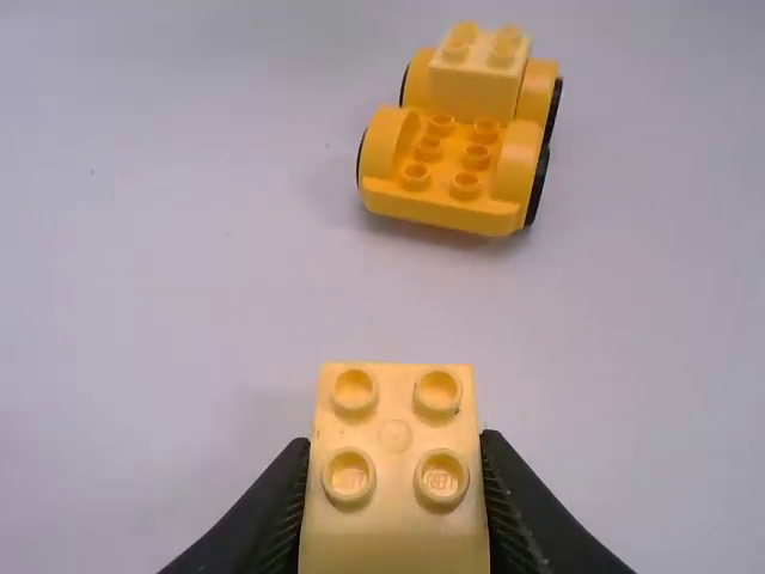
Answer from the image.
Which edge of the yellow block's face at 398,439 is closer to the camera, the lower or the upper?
the lower edge
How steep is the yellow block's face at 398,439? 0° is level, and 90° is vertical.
3°
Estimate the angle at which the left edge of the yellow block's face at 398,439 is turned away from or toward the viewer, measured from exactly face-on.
0°
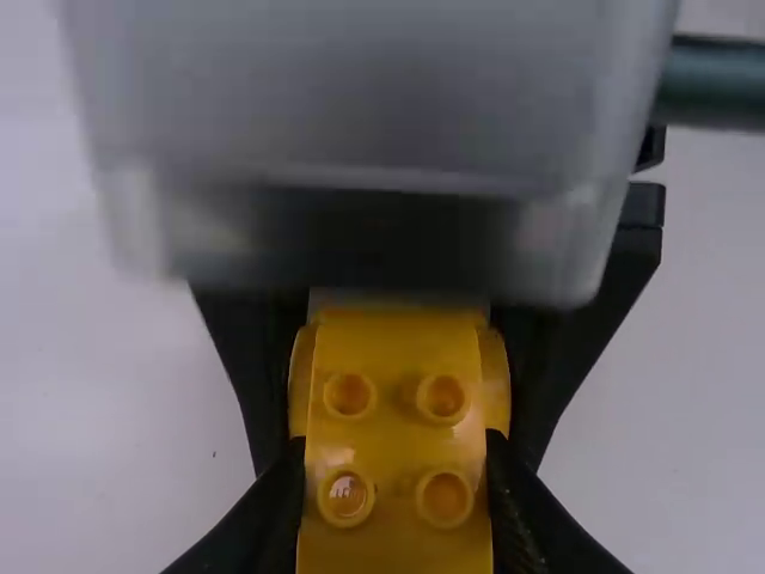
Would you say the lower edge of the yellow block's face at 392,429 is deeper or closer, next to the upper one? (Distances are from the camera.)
closer
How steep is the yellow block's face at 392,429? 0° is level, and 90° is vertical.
1°
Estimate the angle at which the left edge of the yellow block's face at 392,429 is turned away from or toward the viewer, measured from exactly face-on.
1° toward the viewer
